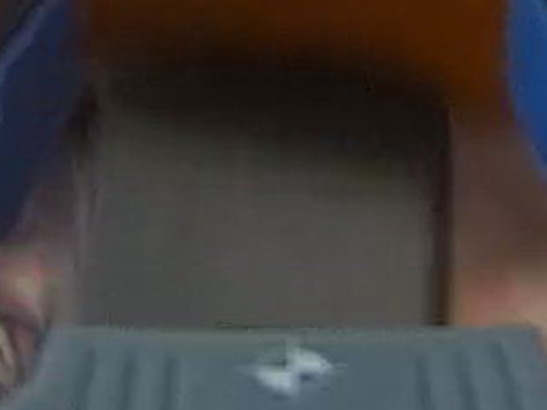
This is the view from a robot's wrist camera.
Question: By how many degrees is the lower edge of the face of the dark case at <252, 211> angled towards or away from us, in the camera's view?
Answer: 23° towards us

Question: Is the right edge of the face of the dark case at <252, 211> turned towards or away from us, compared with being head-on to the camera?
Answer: Towards us

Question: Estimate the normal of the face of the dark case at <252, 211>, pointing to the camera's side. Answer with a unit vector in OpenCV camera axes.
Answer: (-0.14, -0.40, -0.91)

